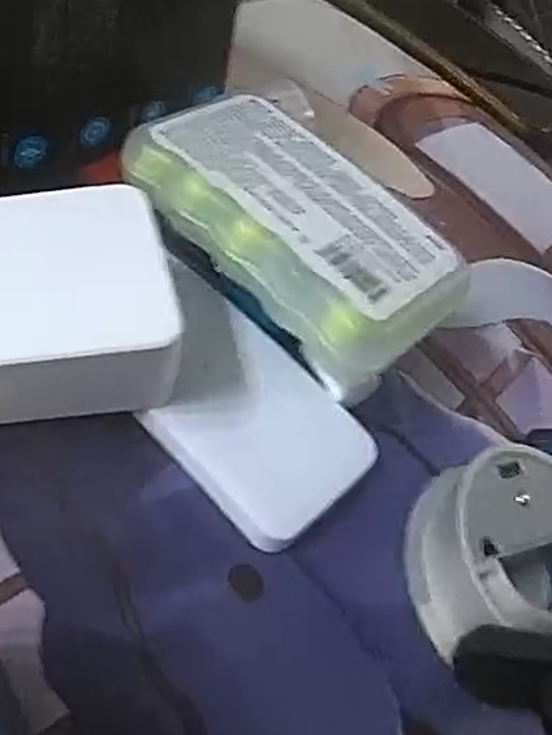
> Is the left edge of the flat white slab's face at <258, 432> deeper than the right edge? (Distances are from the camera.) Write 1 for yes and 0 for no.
0
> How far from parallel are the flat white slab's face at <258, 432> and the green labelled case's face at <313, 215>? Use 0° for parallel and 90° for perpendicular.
3 deg
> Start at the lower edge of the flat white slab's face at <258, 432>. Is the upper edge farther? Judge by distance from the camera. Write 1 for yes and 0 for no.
1
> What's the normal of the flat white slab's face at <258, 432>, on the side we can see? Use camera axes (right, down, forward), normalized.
x=0.29, y=-0.59, z=-0.75
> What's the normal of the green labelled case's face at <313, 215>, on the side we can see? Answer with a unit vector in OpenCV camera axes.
x=0.31, y=-0.62, z=-0.72
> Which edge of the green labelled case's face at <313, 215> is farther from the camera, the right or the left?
Right
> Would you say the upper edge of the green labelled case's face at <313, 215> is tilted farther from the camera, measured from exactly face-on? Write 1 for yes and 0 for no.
1
